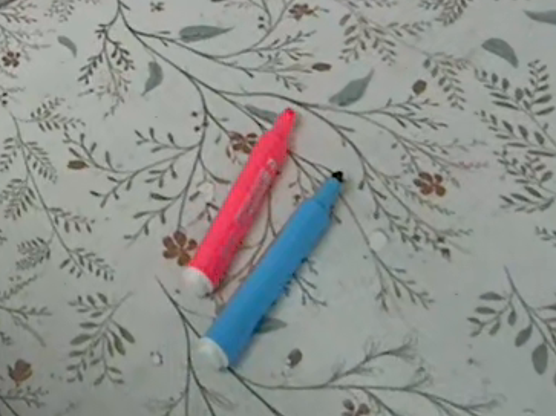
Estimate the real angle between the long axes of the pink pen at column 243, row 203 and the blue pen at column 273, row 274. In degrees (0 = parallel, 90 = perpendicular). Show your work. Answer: Ends: upper column 291, row 111; lower column 194, row 295
Axis, lower to upper (right, down, forward): x=0.39, y=-0.71, z=0.58
Other ends: upper column 342, row 178; lower column 205, row 370
Other axis, lower to upper: x=0.52, y=-0.68, z=0.52
Result: 9 deg.
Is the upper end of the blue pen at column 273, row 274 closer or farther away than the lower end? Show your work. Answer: Ends: upper column 342, row 178; lower column 205, row 370
Axis, lower to upper (right, down, forward): x=0.52, y=-0.68, z=0.52
Result: Farther away.
